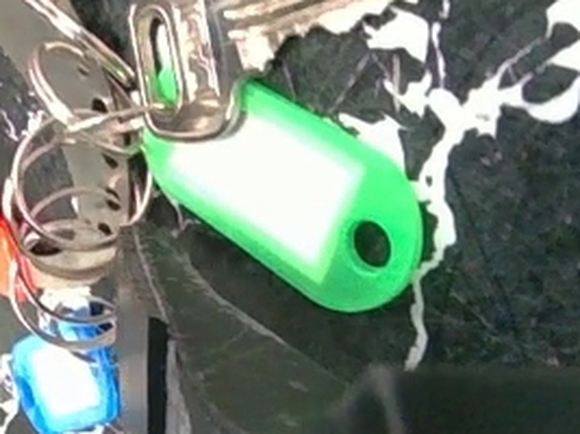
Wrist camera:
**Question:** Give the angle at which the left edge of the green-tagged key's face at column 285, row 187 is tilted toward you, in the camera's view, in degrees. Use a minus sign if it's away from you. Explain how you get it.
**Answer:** Normal (right, down, forward): x=-0.58, y=0.20, z=-0.79
Result: -36

